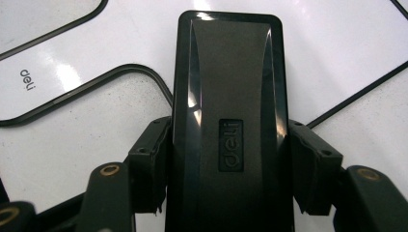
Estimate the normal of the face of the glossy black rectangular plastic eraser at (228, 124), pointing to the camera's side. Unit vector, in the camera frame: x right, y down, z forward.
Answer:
x=0.00, y=-0.18, z=-0.98
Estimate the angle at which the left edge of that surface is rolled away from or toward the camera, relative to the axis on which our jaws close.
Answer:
1° away
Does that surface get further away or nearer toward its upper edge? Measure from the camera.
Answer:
further away
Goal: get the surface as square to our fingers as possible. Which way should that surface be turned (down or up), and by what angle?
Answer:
turn it 29° down
